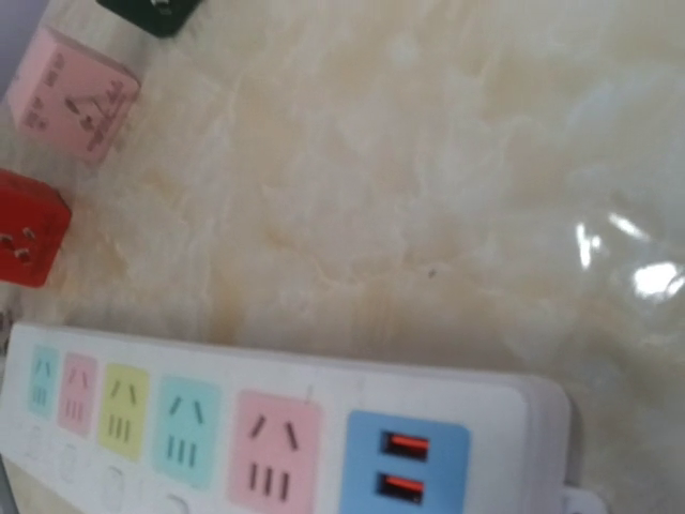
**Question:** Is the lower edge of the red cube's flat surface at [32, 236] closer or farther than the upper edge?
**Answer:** Farther.

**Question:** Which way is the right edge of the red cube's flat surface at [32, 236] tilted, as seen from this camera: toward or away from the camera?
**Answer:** Away from the camera.

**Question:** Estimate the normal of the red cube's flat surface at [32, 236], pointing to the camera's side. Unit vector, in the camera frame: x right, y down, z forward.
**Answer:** [0.66, 0.37, -0.66]

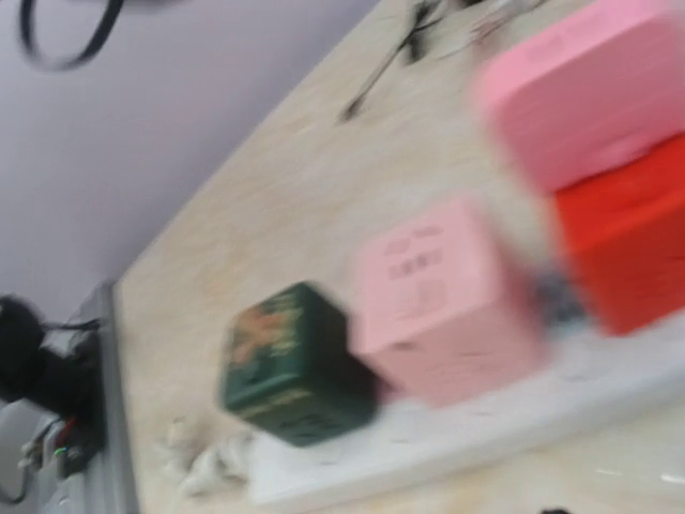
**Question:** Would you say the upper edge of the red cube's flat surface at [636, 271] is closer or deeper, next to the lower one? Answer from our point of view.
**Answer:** Closer.

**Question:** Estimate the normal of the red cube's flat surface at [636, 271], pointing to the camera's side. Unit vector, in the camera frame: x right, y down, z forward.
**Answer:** [0.01, 0.73, -0.68]

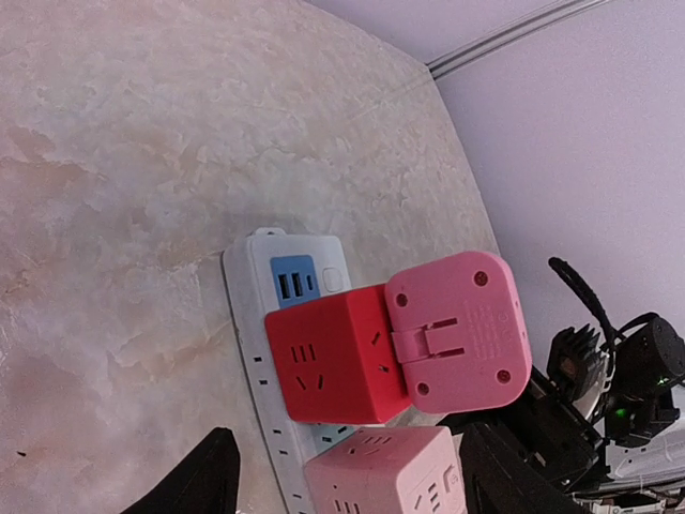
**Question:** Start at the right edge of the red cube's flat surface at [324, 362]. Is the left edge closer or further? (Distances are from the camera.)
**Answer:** Further.

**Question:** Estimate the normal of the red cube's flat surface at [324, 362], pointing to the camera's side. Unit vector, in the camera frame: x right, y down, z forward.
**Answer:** [-0.64, 0.05, -0.77]

